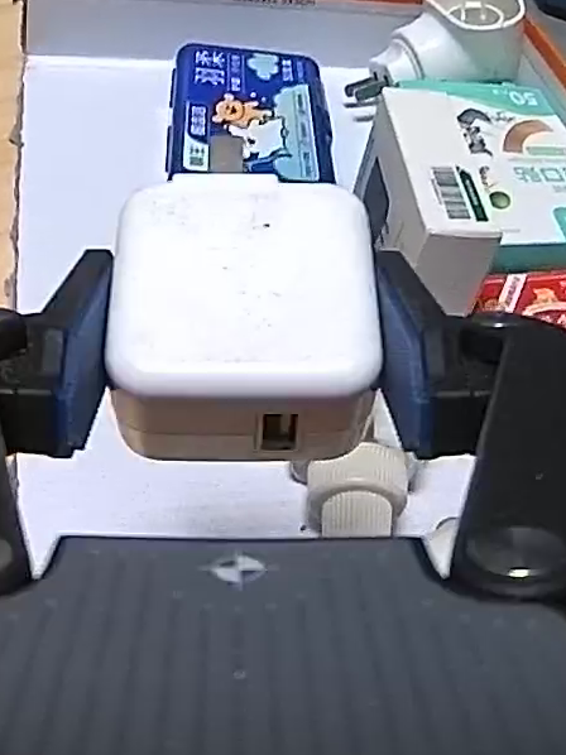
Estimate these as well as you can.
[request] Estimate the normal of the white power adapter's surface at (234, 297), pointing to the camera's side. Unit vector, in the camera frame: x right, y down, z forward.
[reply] x=0.01, y=-0.52, z=-0.86
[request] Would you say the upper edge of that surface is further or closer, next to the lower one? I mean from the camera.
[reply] further
